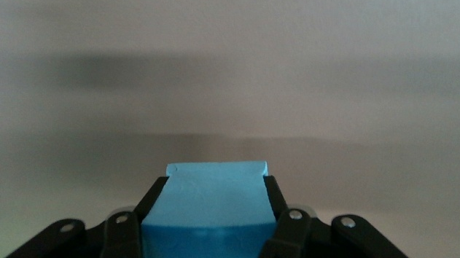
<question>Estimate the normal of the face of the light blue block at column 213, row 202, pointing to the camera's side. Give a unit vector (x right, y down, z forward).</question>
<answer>(-0.03, -0.95, -0.32)</answer>
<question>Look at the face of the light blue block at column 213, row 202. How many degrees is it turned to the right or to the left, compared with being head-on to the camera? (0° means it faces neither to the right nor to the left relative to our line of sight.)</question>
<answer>left by 5°</answer>
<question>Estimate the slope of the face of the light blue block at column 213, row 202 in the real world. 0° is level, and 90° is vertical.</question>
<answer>86°</answer>
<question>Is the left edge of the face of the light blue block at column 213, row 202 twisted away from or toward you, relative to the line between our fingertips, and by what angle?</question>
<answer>away by 1°</answer>
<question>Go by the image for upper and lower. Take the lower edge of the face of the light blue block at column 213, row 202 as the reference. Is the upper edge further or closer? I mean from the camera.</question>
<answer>further</answer>
